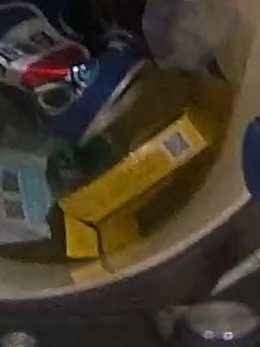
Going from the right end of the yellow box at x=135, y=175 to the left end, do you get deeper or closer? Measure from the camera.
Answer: Deeper
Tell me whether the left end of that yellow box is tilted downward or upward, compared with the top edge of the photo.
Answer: Down
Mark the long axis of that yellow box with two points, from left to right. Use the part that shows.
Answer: x=68, y=219 and x=200, y=129
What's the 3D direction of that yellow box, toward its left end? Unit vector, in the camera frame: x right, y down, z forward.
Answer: (-0.77, 0.54, 0.34)
